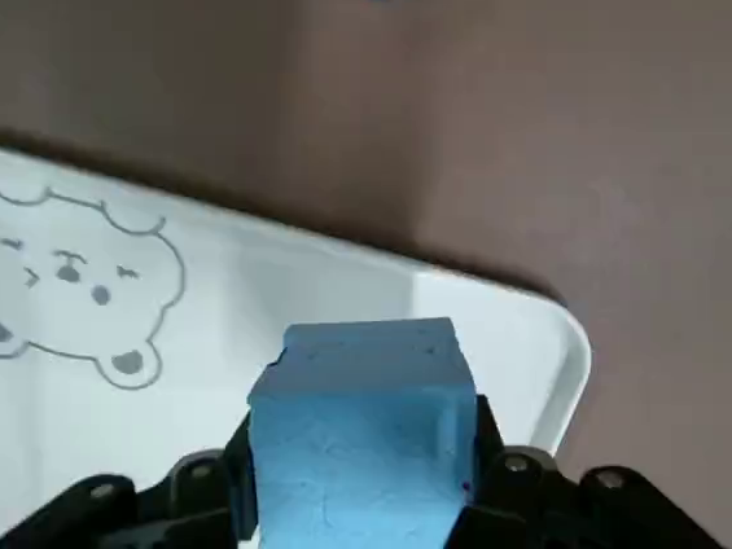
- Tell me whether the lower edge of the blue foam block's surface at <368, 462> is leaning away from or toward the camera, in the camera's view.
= Away.
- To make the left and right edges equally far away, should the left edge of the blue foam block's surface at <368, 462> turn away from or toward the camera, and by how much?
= Turn it 1 degree toward the camera.
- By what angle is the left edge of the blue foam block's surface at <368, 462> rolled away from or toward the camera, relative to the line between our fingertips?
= 3 degrees toward.
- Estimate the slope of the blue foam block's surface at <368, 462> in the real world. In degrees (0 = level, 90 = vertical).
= 12 degrees.
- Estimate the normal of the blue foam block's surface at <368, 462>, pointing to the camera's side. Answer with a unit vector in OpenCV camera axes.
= x=-0.03, y=0.14, z=-0.99
